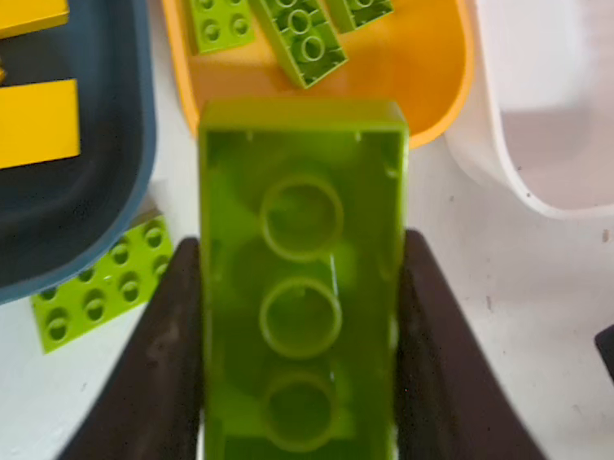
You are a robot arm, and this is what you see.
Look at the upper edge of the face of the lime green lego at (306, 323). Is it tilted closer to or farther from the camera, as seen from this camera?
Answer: closer
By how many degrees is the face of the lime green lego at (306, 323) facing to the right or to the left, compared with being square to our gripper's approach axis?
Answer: 1 deg left
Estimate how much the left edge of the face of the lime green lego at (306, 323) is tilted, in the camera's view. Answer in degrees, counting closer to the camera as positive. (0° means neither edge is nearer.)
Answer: 2
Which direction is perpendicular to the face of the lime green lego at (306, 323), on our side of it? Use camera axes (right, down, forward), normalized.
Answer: (0.03, 0.44, -0.90)
